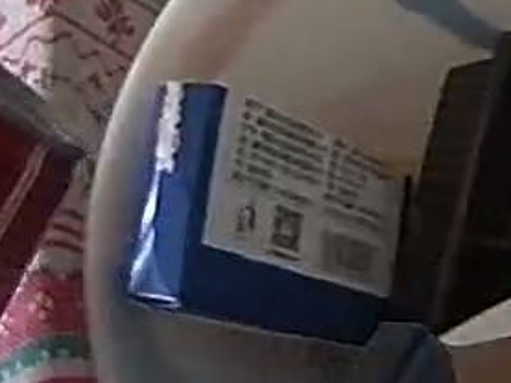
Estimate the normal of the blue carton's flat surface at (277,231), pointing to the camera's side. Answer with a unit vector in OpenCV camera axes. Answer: x=0.69, y=0.05, z=-0.73
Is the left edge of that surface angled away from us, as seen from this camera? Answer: no
